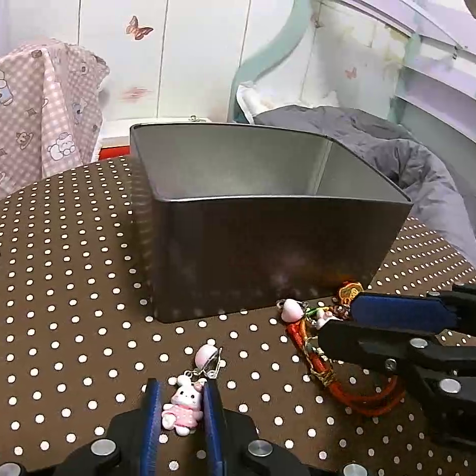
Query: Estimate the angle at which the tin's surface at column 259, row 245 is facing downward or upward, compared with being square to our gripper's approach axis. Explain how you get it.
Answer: Normal (right, down, forward): [0.35, 0.60, -0.72]
Fingers: [-0.19, -0.03, 0.98]
Result: Downward by 36 degrees.
